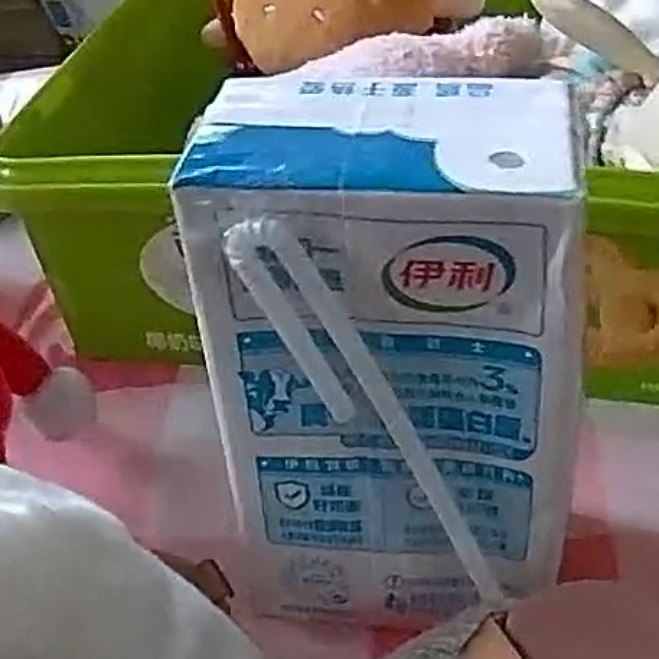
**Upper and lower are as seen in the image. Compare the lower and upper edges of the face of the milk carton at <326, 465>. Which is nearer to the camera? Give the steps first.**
Normal (right, down, forward): (-0.15, 0.60, -0.79)
Result: Upper

